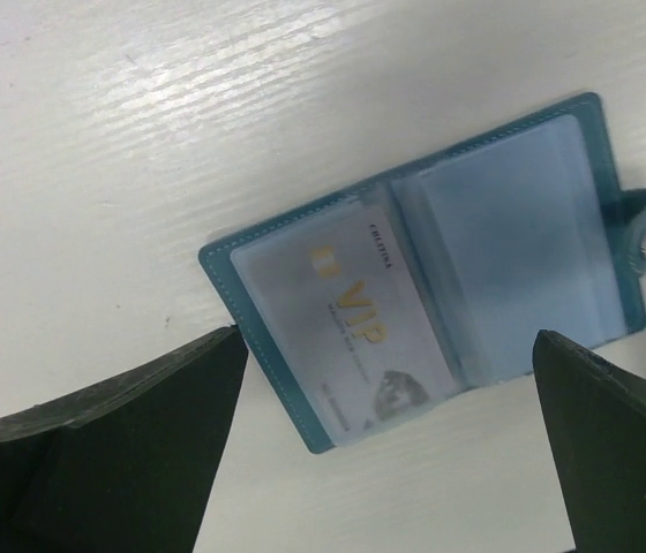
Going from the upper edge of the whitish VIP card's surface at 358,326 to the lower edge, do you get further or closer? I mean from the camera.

Further.

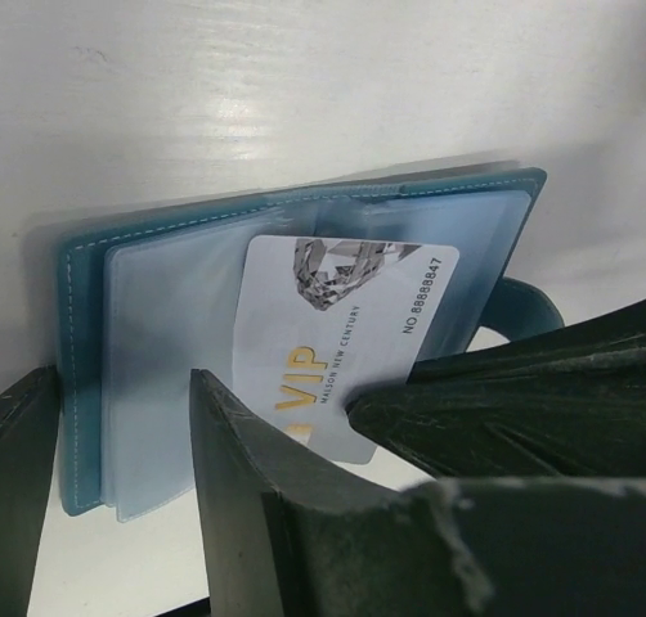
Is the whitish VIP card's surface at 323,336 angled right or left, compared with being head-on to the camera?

Right.

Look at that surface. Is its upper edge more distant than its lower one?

Nope.

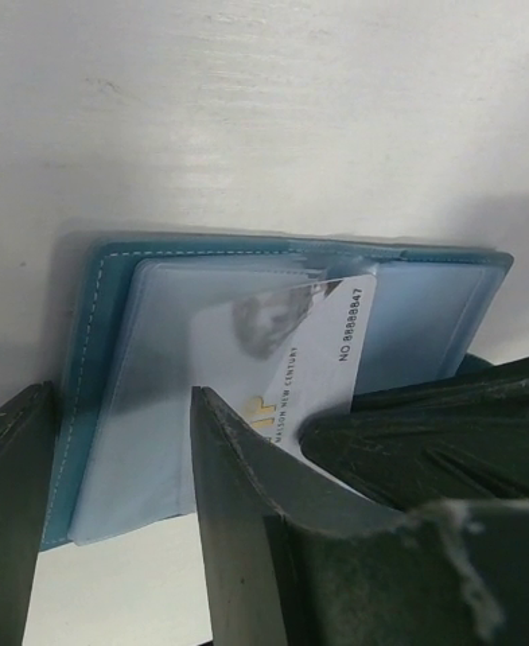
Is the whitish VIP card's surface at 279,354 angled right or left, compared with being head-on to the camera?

Right.

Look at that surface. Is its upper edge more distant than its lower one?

Nope.

